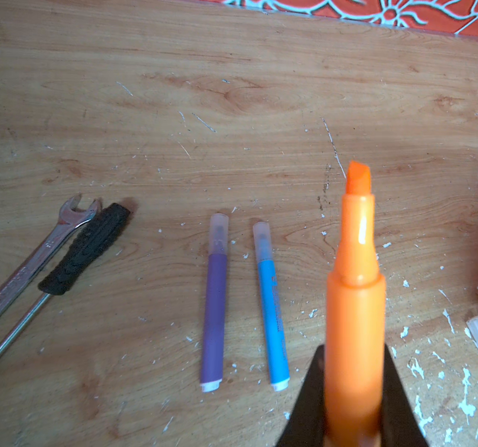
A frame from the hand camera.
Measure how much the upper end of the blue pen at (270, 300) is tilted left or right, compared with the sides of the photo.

7° left

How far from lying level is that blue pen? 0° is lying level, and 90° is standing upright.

0°

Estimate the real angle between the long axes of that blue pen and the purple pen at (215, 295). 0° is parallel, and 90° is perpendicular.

6°

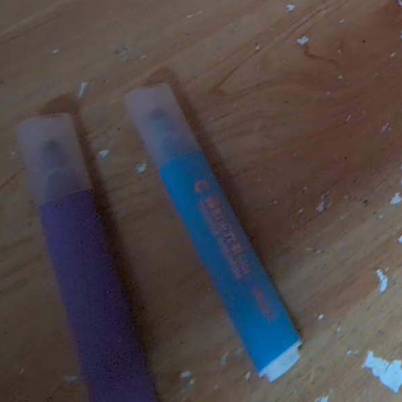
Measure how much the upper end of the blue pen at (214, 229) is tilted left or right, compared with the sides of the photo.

28° left

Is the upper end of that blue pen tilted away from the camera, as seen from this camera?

Yep

